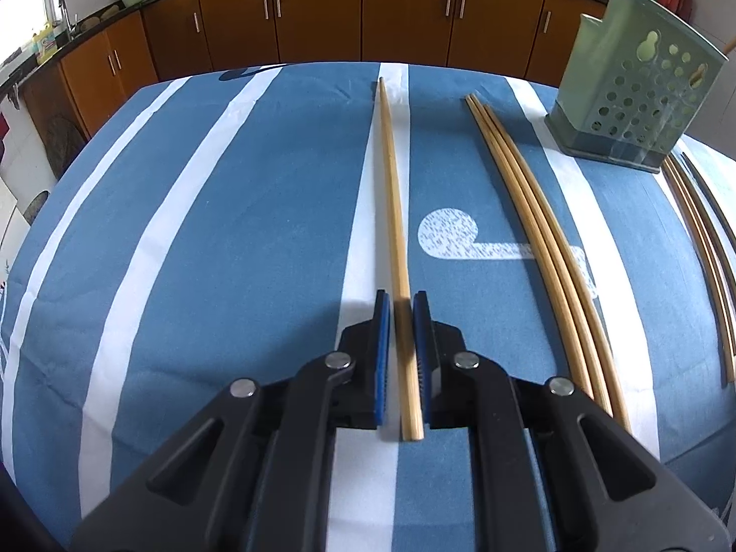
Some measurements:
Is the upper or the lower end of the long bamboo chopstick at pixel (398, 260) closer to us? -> The lower end.
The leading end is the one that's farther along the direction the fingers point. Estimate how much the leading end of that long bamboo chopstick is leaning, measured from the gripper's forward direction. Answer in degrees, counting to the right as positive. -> -5
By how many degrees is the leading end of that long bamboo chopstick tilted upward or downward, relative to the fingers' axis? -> 35° upward.
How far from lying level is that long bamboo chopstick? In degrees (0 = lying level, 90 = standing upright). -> 2°.
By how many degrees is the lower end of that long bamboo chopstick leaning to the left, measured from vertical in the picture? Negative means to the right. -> -5
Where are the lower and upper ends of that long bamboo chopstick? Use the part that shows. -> (414, 440) and (383, 77)
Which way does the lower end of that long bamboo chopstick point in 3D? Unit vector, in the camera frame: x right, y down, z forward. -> [0.02, 0.86, -0.51]
